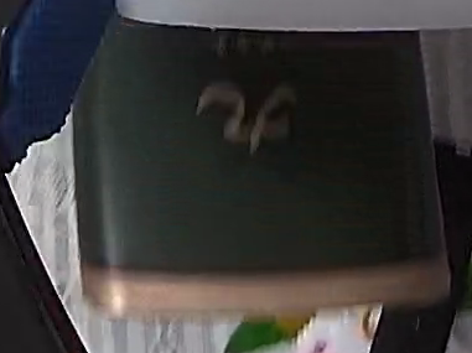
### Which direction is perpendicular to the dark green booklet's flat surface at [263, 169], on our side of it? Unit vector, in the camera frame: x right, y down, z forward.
[-0.01, 0.08, -1.00]

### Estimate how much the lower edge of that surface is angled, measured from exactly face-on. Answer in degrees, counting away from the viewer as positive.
4

